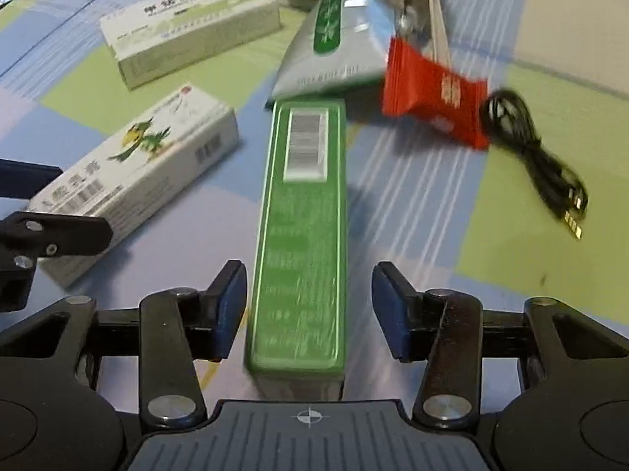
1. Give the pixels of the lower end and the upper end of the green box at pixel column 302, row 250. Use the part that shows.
column 297, row 401 and column 308, row 98
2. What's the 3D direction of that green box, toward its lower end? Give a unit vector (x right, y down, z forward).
[-0.02, 0.84, -0.54]
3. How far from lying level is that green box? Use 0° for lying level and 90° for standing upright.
3°
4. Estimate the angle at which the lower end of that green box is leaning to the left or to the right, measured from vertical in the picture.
2° to the left
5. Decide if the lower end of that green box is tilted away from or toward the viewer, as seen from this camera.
toward the viewer
